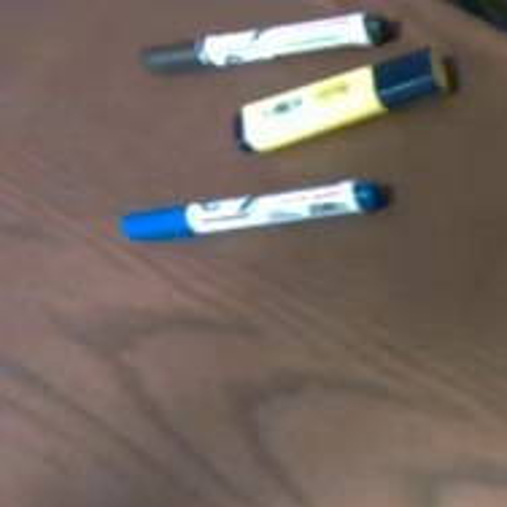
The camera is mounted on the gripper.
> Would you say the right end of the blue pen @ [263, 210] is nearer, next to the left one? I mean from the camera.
Yes
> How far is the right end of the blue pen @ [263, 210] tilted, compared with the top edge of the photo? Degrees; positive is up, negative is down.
8
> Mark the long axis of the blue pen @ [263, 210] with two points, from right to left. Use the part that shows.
[388, 193] and [121, 229]
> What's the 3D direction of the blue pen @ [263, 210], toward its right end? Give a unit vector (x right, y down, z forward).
[0.78, -0.18, -0.60]
